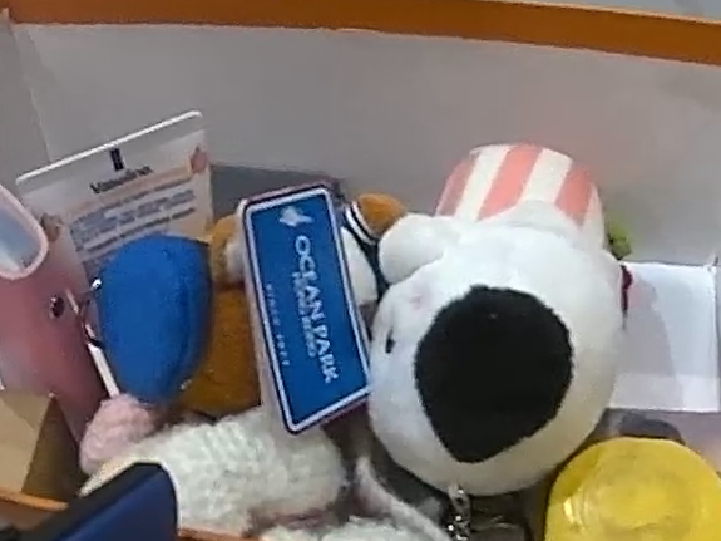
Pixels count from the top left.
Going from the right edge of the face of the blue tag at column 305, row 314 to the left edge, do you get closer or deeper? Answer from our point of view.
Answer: closer
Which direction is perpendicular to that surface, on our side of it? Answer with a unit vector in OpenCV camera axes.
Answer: x=0.78, y=-0.09, z=-0.62
